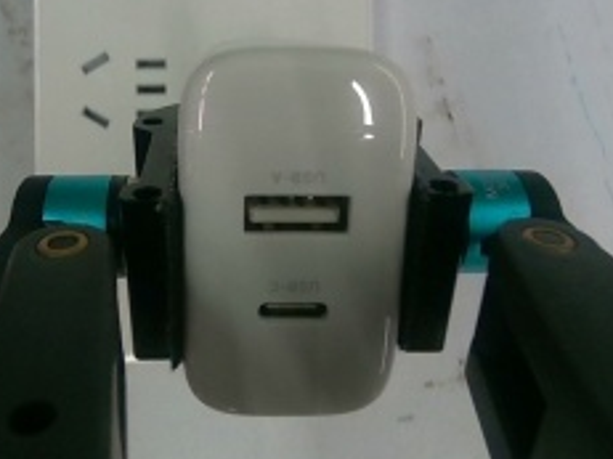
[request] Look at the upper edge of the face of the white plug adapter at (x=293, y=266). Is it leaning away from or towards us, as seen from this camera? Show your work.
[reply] Normal (right, down, forward): (0.09, 0.30, -0.95)
Result: Towards.
